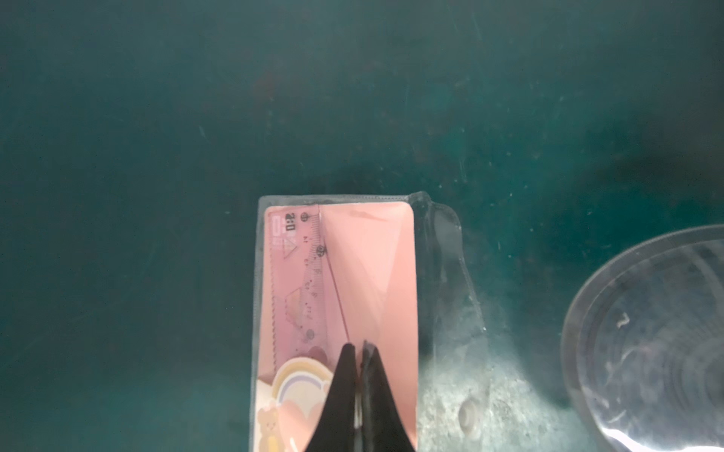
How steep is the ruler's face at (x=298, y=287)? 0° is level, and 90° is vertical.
9 degrees
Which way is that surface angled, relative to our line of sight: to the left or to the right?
To the left
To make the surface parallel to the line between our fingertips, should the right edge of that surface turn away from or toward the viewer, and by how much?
Turn it away from the viewer by 10 degrees
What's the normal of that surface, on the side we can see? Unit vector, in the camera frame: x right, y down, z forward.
[-0.16, -0.17, -0.97]
